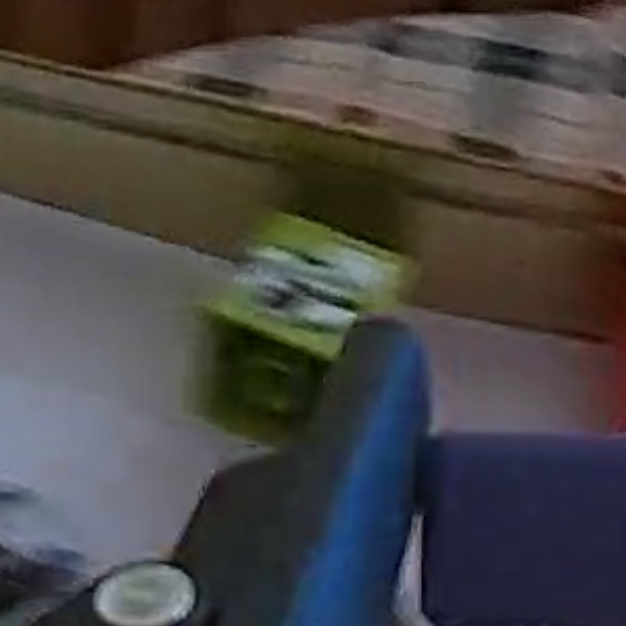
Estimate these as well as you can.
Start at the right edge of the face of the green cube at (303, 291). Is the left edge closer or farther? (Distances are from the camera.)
Closer.
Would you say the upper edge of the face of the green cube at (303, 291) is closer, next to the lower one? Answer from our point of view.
No.
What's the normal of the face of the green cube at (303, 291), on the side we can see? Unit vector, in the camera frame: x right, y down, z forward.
[0.15, -0.74, -0.66]
